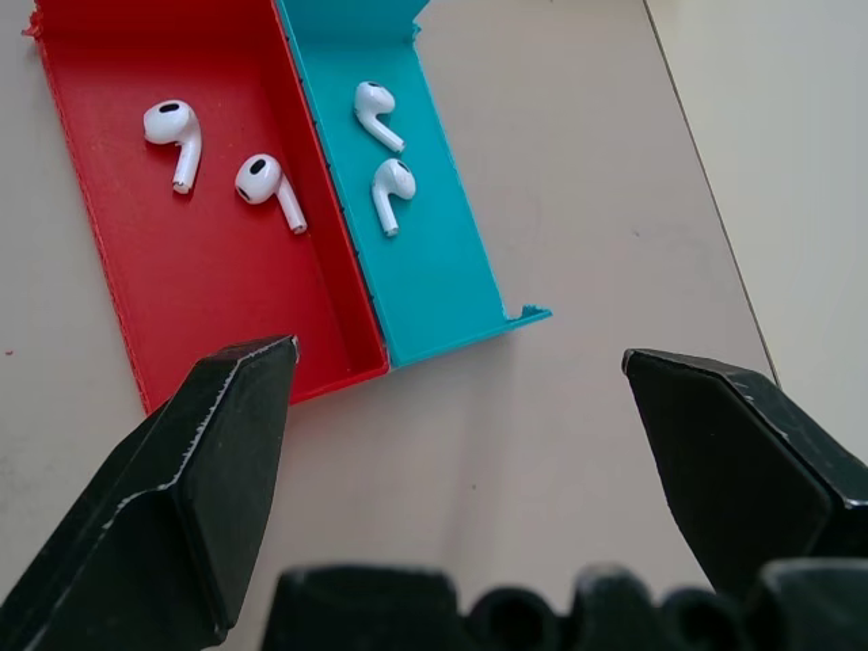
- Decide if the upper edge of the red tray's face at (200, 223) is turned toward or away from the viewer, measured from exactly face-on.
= Away.
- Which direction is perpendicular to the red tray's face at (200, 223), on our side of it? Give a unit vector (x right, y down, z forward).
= [0.44, -0.21, -0.87]
